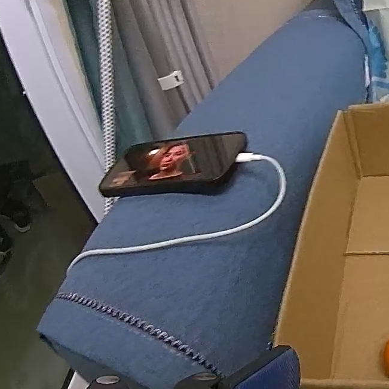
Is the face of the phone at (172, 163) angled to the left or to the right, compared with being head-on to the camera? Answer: Left.
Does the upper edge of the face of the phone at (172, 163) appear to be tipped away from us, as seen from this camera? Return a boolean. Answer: True
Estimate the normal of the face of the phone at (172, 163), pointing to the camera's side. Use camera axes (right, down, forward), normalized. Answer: (-0.38, -0.74, -0.55)
